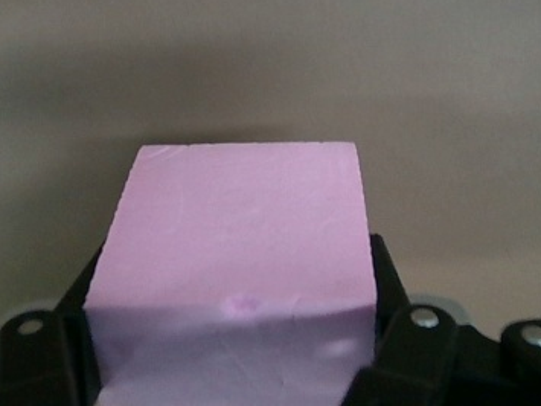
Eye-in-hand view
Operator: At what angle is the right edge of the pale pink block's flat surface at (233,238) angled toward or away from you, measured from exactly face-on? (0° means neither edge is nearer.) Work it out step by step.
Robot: Normal (right, down, forward): [-0.02, -0.80, -0.60]
Result: 5° toward.
